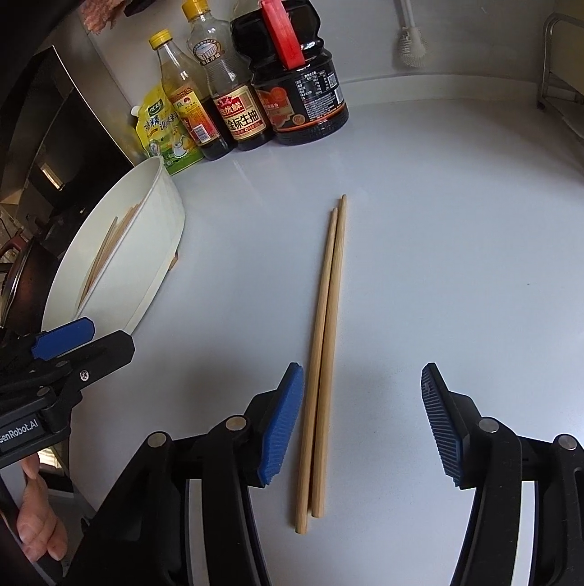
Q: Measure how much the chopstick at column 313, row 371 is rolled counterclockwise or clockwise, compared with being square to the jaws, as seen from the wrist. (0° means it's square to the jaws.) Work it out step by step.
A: Ends: upper column 336, row 207; lower column 302, row 534
Axis, lower to upper (right, down, forward): (0.17, -0.88, 0.45)
Fingers: (0.24, -0.21, 0.95)
Result: 4 deg clockwise
